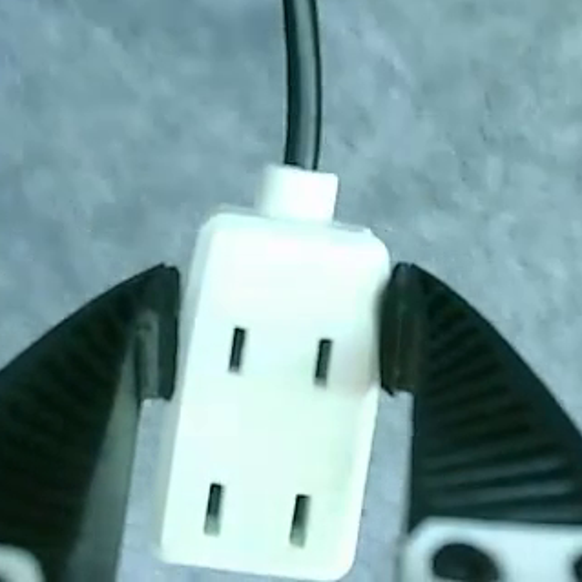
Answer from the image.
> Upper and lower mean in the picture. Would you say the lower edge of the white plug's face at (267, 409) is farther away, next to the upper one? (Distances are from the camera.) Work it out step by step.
Normal (right, down, forward): (0.07, 0.22, -0.97)
Result: yes
